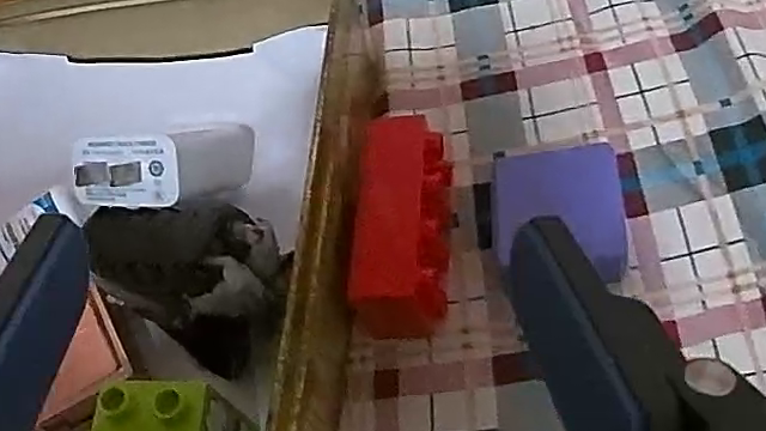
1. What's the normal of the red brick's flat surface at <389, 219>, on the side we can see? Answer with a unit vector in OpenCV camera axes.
(-0.15, -0.51, -0.85)
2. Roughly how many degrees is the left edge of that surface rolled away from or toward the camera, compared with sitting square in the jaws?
14° away
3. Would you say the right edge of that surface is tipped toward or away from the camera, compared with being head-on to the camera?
toward
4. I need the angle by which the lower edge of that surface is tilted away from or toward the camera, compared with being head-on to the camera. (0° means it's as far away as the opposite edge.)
31° toward
